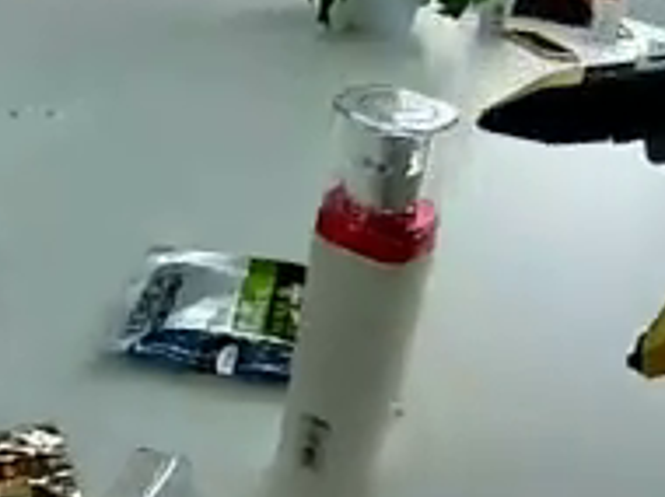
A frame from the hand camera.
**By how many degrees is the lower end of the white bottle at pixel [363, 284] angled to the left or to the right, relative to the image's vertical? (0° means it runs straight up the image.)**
11 degrees left

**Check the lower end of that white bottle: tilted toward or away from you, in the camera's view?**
Away

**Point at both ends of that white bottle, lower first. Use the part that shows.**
[320, 478] and [398, 87]

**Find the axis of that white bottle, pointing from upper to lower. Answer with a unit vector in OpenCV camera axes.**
[-0.15, 0.90, 0.41]

